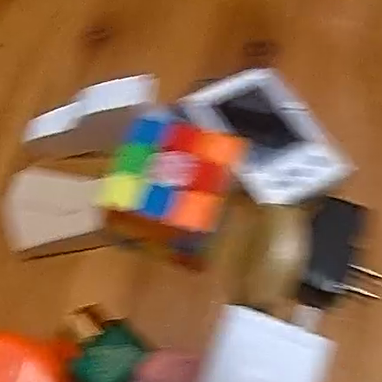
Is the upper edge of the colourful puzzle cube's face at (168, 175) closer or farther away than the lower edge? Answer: farther away
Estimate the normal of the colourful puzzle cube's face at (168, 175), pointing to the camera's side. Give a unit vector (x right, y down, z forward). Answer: x=-0.03, y=-0.47, z=-0.88
